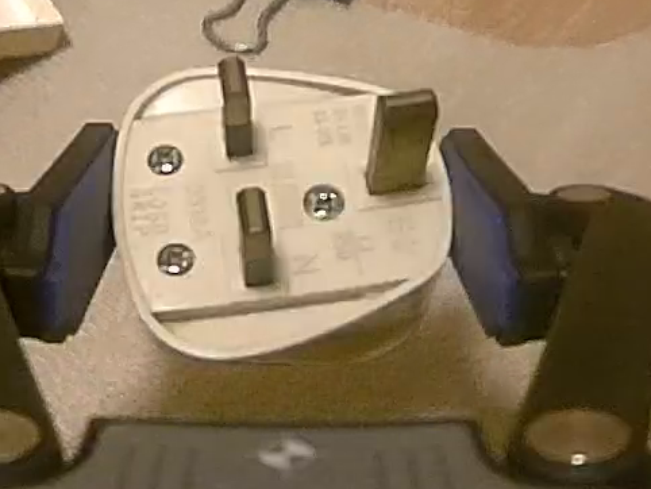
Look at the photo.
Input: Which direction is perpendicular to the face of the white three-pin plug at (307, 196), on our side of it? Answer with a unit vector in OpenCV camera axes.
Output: (0.05, -0.42, -0.91)
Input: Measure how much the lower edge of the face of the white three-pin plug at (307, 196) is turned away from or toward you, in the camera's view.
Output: Toward me by 28°.
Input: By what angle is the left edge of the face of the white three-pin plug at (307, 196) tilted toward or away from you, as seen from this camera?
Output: Toward me by 2°.
